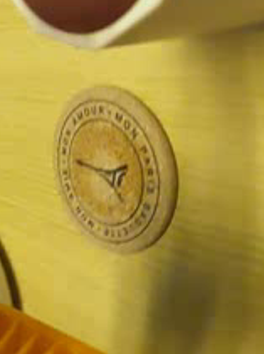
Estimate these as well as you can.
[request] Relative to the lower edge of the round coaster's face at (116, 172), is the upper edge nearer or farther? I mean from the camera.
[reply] nearer
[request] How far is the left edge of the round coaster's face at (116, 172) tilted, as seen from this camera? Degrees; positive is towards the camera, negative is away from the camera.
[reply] -47
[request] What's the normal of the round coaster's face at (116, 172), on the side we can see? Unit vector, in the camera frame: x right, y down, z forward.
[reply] x=-0.70, y=0.22, z=-0.68
